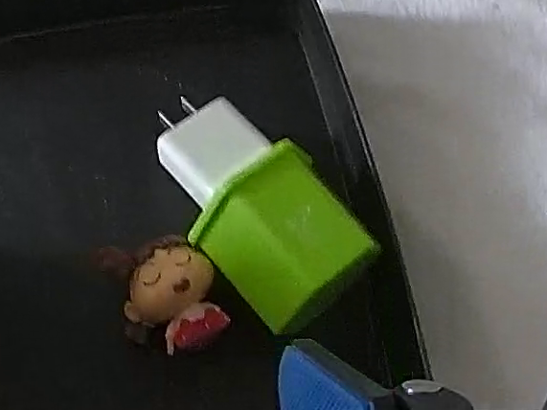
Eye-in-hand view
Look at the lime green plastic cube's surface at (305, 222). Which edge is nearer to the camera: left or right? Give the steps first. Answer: Normal (right, down, forward): [0.09, -0.45, -0.89]
Result: left
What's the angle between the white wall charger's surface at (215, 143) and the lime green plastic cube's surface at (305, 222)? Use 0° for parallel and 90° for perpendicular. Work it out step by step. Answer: Normal (right, down, forward): [0.01, -0.49, -0.87]
Other normal: [0.09, -0.45, -0.89]
Result: 6°
